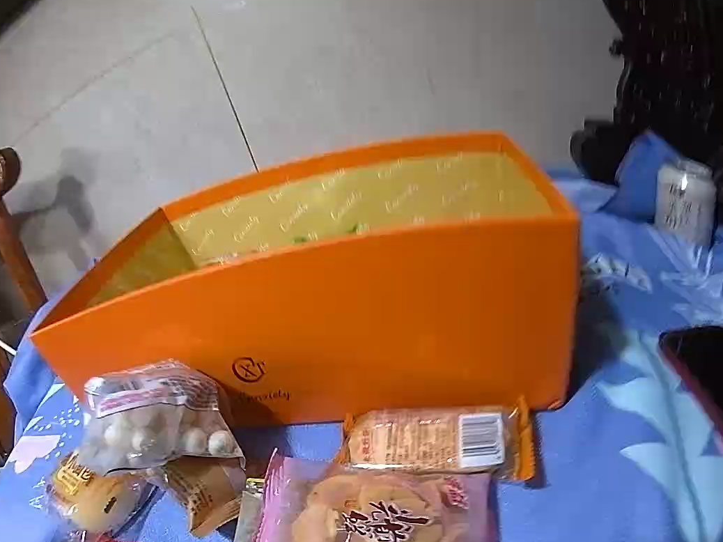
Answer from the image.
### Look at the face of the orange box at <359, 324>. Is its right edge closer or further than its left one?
Closer

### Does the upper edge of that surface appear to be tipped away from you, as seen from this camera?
No

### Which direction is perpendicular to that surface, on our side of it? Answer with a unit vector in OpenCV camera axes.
[-0.11, 0.48, -0.87]

